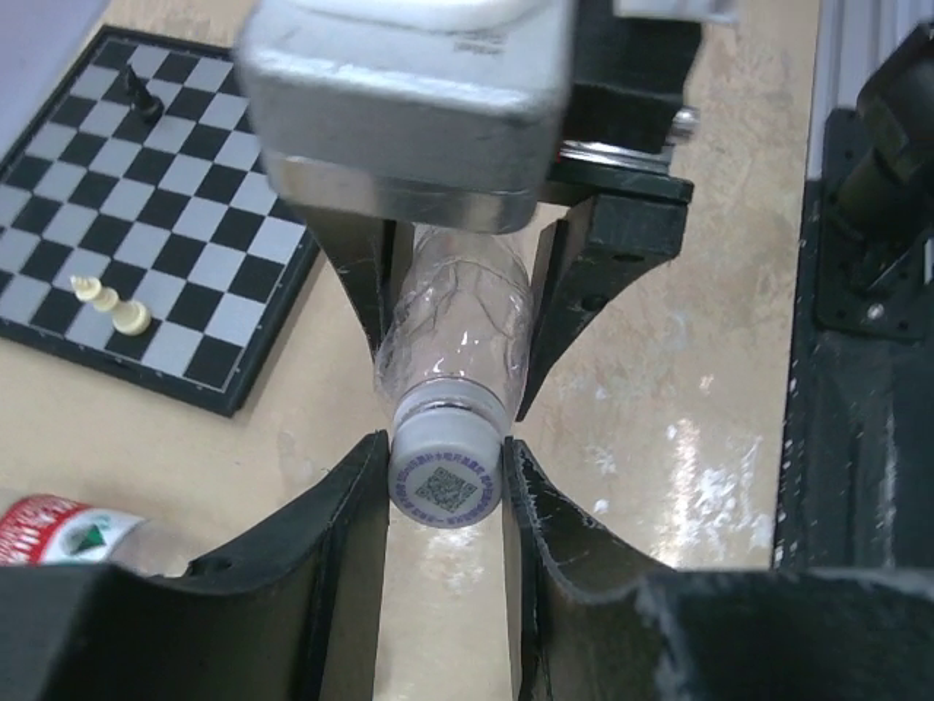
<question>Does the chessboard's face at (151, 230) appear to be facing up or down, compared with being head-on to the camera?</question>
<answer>Up</answer>
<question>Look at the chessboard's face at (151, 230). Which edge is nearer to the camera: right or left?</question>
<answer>Right</answer>
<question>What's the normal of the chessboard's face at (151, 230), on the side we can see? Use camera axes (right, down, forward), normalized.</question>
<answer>(-0.10, -0.37, -0.93)</answer>
